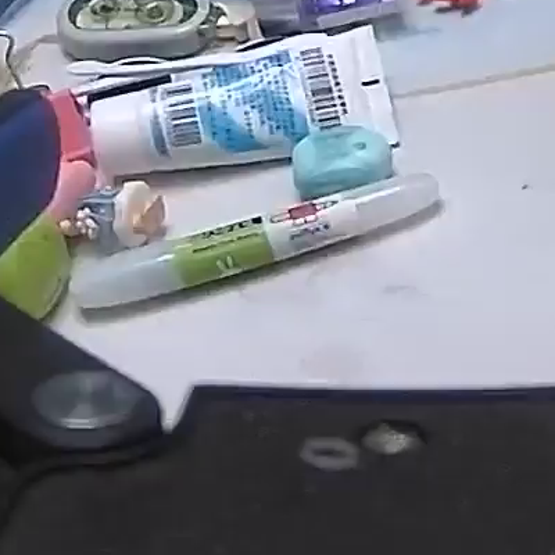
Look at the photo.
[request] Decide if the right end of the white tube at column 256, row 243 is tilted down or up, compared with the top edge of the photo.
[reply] Up
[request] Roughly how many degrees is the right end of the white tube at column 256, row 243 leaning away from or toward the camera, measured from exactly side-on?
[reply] 2 degrees toward the camera
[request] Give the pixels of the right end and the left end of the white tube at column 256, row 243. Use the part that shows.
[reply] column 437, row 186 and column 73, row 293
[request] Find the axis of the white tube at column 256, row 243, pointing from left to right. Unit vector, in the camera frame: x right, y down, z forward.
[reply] x=0.95, y=-0.30, z=-0.02
